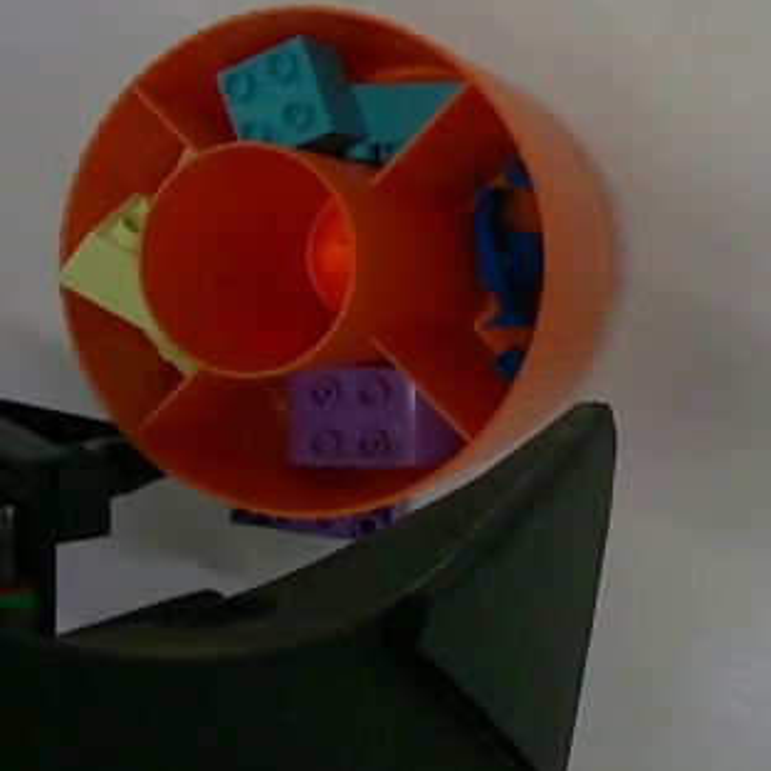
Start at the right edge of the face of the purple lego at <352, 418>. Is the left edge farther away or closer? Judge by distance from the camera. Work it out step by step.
Normal (right, down, forward): x=-0.53, y=0.18, z=-0.83
Result: Farther away.
